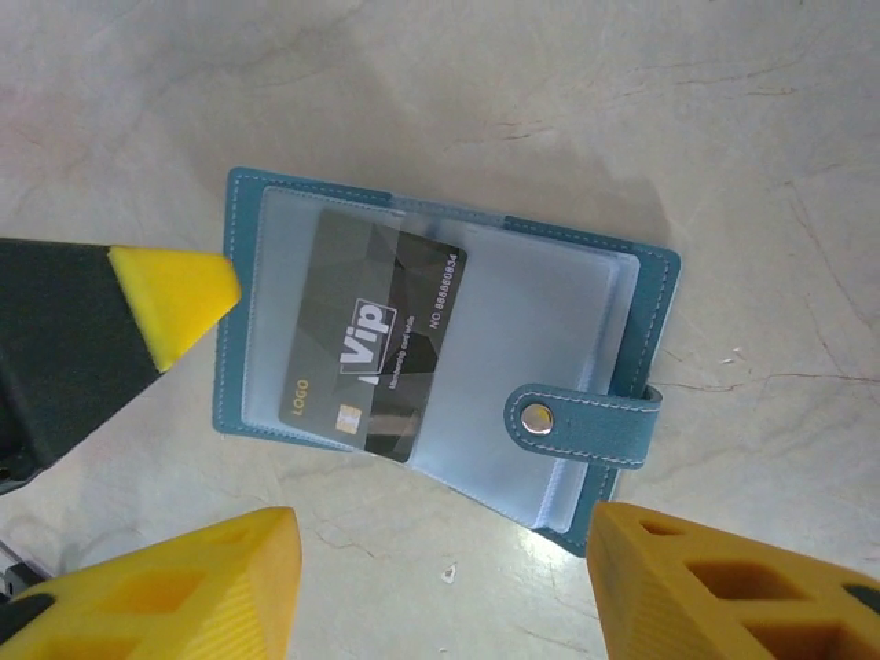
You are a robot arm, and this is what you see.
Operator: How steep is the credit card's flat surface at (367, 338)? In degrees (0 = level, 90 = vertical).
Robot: 7 deg
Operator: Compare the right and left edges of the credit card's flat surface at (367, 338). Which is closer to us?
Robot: the right edge
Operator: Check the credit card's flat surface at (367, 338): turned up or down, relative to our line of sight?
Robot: down
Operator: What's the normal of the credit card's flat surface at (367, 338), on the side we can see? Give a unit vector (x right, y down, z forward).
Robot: (-0.40, 0.19, -0.90)
